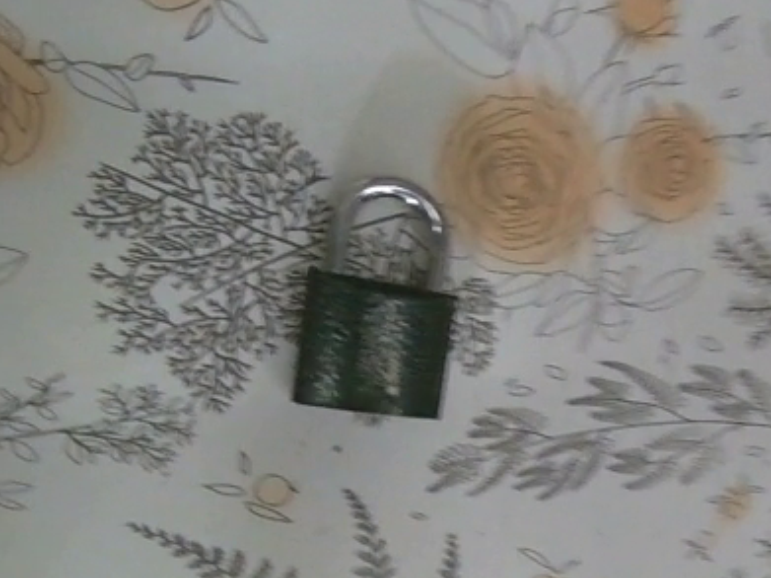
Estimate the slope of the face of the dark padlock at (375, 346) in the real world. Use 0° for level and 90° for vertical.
3°.
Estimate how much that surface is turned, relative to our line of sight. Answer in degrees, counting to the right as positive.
11
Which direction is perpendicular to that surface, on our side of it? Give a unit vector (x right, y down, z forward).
x=0.19, y=0.06, z=-0.98
